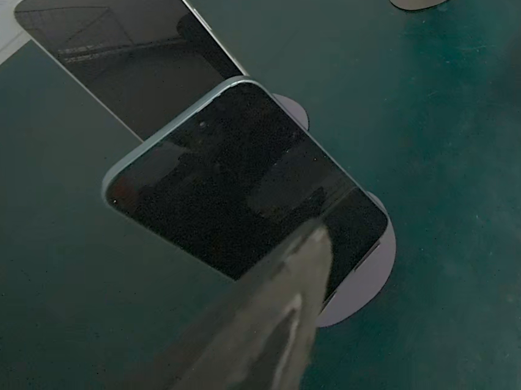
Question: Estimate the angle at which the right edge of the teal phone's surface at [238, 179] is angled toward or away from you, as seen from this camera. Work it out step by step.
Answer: Normal (right, down, forward): (0.28, 0.47, -0.84)
Result: Away by 16 degrees

